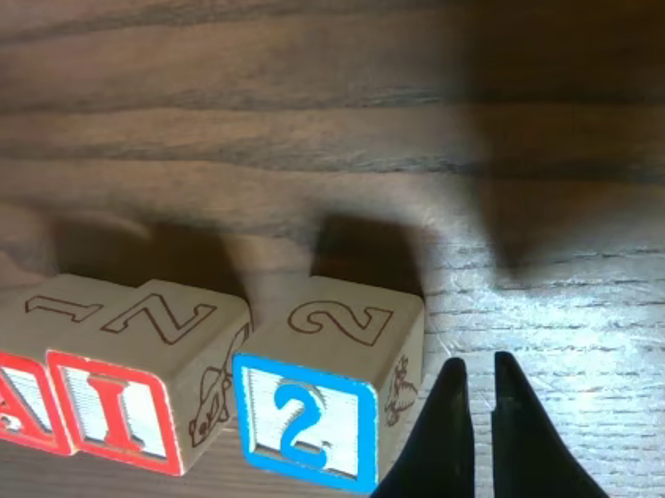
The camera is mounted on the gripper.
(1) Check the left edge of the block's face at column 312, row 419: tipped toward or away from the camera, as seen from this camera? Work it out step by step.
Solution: Normal (right, down, forward): x=-0.46, y=0.40, z=-0.79
Result: Away from the camera
